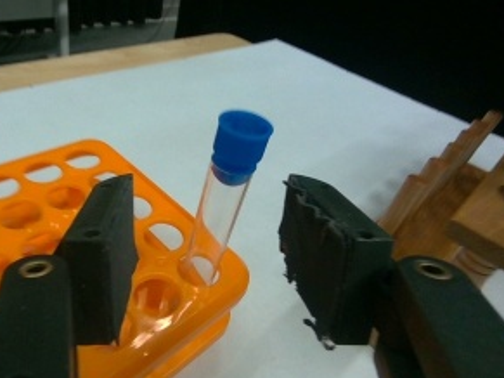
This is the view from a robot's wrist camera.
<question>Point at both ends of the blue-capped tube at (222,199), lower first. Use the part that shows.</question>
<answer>(195,284) and (249,112)</answer>
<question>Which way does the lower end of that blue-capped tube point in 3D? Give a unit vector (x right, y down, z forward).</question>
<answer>(-0.28, 0.74, 0.61)</answer>
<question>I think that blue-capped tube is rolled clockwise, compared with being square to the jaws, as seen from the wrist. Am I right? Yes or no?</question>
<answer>Yes</answer>
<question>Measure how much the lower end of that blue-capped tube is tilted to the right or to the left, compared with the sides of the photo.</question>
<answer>Left by 18 degrees</answer>
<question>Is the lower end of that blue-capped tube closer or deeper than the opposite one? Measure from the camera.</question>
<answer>Deeper</answer>
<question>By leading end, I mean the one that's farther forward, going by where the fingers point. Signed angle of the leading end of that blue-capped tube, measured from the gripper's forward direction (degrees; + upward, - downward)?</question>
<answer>-65</answer>
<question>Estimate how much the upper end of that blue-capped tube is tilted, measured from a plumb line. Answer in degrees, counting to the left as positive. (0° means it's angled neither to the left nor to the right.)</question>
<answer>0</answer>
